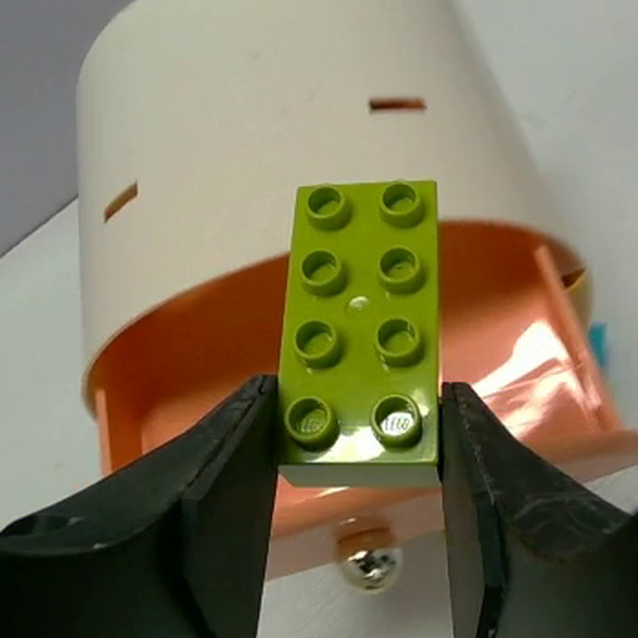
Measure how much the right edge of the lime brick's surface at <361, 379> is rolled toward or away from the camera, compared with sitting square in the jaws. 4° toward the camera.
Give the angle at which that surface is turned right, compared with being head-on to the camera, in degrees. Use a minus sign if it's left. -7
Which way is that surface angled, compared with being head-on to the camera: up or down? Up.
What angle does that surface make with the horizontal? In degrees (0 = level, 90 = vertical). 9°.
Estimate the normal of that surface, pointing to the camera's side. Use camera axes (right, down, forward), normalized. [-0.17, -0.45, -0.88]
